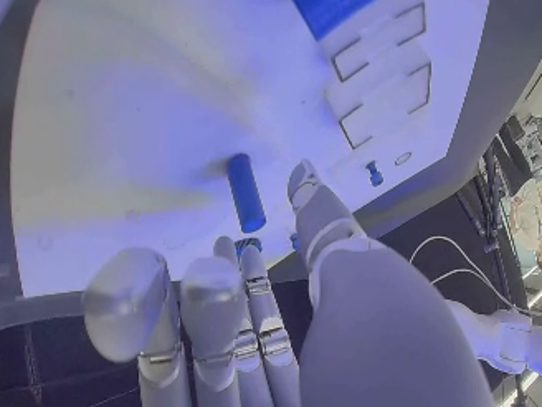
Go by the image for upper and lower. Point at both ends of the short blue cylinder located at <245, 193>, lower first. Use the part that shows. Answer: <255, 230> and <235, 155>
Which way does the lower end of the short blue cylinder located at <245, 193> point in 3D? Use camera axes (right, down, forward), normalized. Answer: x=0.31, y=0.82, z=-0.47
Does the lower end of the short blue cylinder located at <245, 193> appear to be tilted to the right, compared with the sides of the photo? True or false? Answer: True
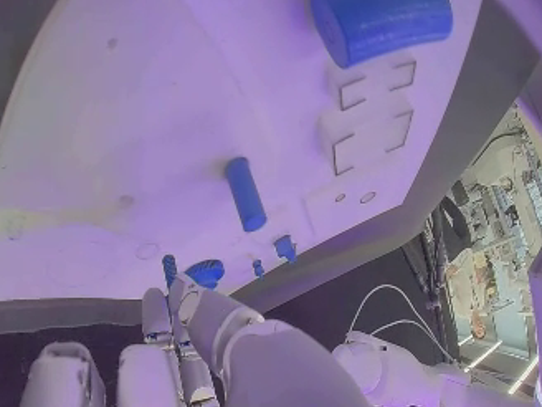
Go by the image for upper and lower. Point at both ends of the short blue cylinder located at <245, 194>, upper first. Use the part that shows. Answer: <233, 158> and <256, 230>
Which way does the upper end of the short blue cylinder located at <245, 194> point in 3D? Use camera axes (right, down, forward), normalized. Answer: x=-0.33, y=-0.77, z=0.55
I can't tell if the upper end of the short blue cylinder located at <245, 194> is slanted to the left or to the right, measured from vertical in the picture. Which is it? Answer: To the left
